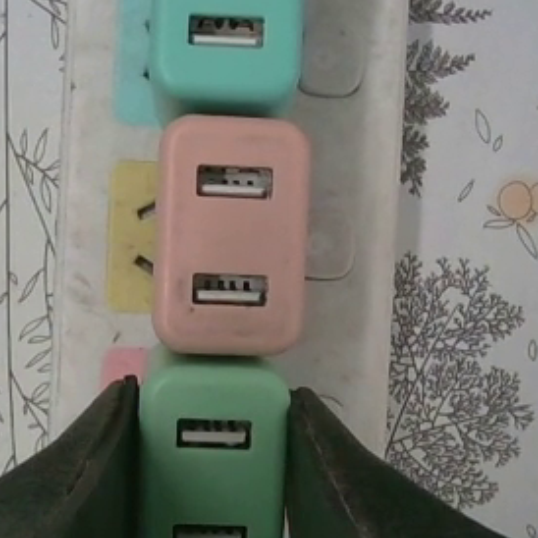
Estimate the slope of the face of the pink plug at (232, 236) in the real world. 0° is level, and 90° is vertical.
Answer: 1°
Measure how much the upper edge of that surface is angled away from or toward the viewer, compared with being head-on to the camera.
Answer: 3° away from the viewer
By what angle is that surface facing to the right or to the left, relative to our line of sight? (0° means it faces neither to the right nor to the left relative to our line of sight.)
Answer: 4° to the right
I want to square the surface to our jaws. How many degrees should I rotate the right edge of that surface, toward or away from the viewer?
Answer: turn it 3° toward the viewer
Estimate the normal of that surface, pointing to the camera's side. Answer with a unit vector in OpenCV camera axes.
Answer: (0.11, -0.01, -0.99)
